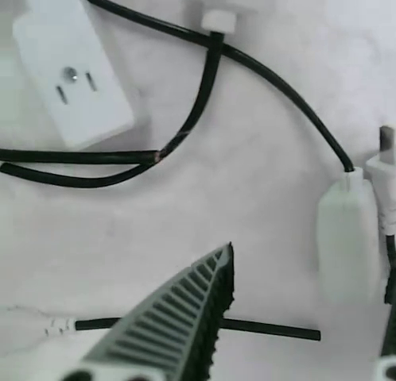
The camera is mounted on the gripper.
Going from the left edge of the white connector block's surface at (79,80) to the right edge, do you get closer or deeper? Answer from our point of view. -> closer
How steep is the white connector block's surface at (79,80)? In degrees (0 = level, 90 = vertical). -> 4 degrees
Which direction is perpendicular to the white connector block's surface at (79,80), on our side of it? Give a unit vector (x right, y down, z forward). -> (-0.12, 0.38, -0.92)
